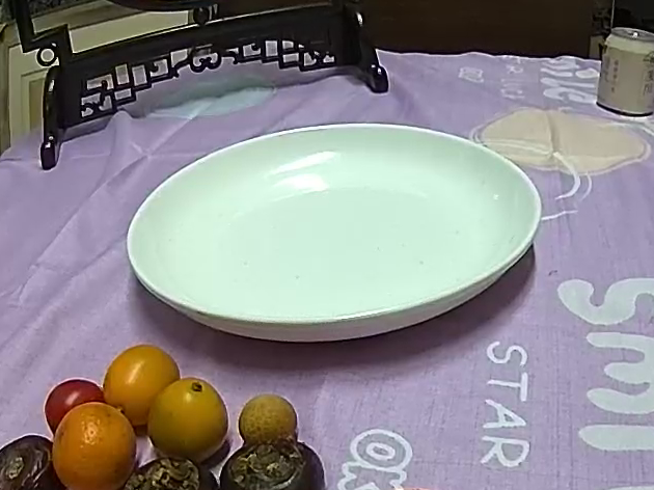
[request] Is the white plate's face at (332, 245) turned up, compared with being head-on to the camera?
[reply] yes
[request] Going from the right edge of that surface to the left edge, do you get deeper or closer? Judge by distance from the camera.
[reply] deeper
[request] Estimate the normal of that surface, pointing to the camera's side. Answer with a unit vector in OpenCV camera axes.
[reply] (-0.09, -0.85, -0.52)
